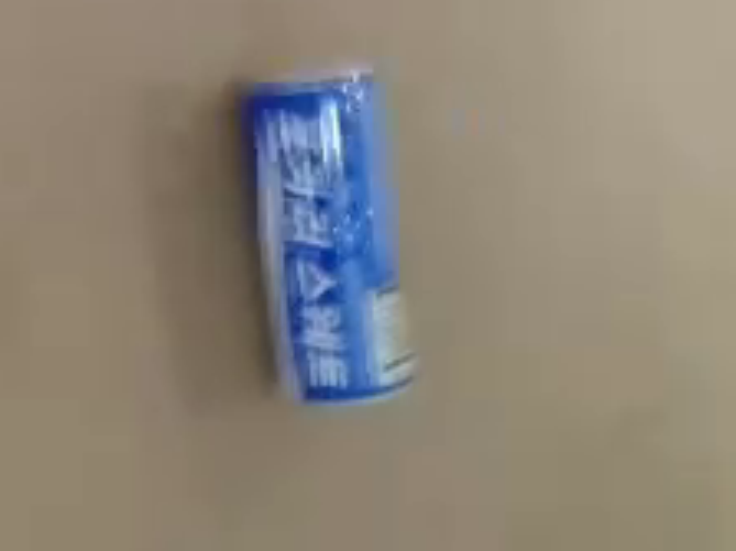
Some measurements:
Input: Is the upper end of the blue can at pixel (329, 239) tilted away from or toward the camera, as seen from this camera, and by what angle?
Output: Toward by 8 deg
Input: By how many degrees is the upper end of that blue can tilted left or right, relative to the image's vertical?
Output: Left by 7 deg
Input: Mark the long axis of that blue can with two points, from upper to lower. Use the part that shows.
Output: (309, 75) and (348, 403)
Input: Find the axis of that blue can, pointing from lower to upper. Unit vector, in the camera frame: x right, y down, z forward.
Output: [-0.11, -0.98, -0.16]
